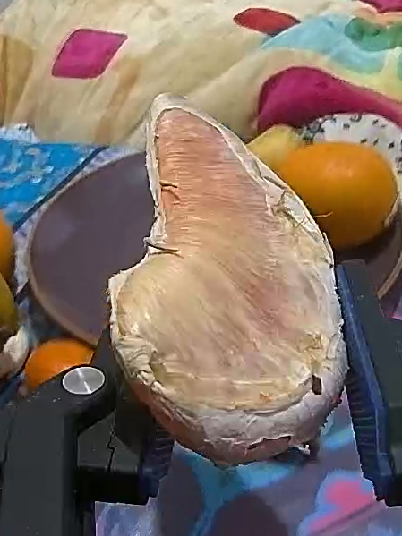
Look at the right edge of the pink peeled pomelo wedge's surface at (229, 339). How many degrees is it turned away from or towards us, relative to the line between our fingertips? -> Away from us by 18°.
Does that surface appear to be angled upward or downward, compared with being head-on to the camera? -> Upward.
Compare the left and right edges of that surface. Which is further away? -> The right edge.
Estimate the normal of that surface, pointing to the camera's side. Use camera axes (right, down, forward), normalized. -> [0.24, -0.57, -0.78]
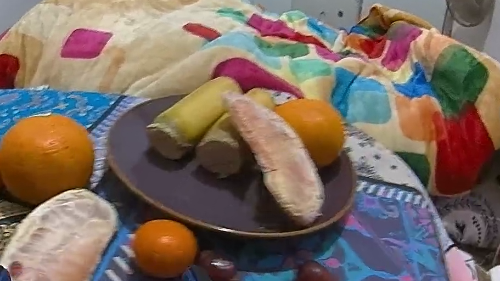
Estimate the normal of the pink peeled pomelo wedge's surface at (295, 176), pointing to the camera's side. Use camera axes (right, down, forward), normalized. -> [0.46, -0.69, -0.57]
